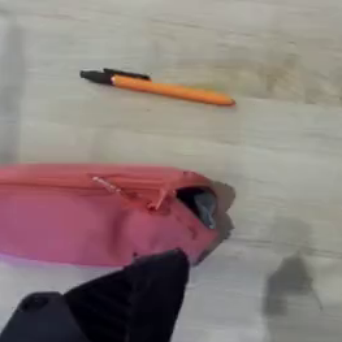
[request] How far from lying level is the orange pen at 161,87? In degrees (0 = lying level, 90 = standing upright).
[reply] 1°
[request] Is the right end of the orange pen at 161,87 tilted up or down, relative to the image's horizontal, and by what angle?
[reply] down by 12°
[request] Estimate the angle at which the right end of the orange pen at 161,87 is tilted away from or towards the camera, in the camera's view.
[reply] towards the camera by 22°
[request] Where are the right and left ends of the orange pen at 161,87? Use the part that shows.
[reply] 234,103 and 81,71
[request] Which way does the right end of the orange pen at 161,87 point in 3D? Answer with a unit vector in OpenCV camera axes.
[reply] [0.92, 0.20, -0.33]
